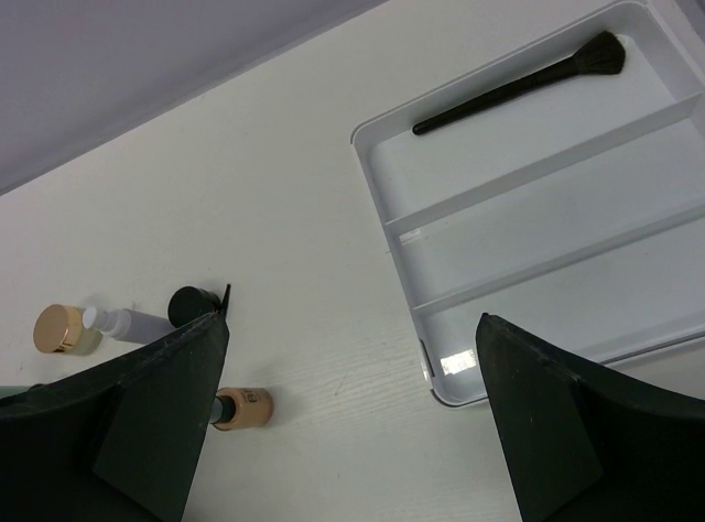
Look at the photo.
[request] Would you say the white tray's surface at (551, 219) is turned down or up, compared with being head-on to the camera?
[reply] up
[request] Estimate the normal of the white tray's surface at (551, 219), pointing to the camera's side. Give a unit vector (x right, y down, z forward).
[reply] x=-0.35, y=-0.26, z=-0.90
